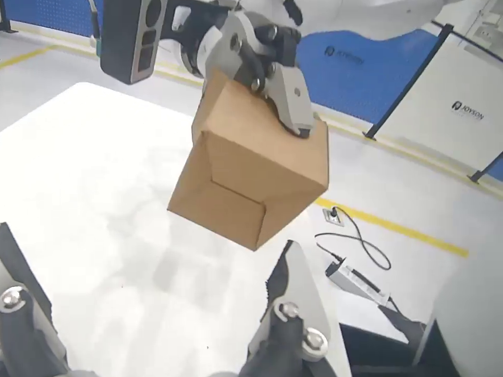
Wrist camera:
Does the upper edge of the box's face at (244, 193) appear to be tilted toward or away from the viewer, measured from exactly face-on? Toward.
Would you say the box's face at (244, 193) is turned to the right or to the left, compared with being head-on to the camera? Left.
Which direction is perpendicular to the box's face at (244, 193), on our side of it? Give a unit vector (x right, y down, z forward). [-0.19, 0.64, -0.75]
